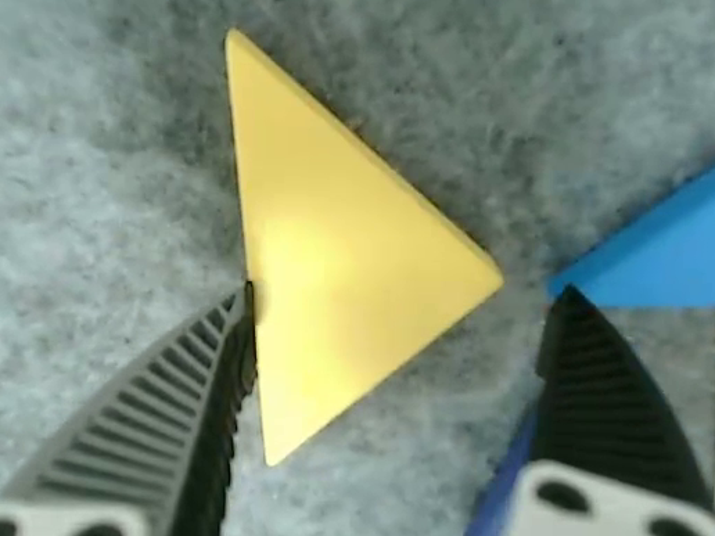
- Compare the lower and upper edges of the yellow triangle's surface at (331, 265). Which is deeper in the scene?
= Lower.
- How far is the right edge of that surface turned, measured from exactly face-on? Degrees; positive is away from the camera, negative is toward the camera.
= 1
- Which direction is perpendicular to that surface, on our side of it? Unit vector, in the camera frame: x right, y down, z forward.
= [0.06, 0.49, -0.87]
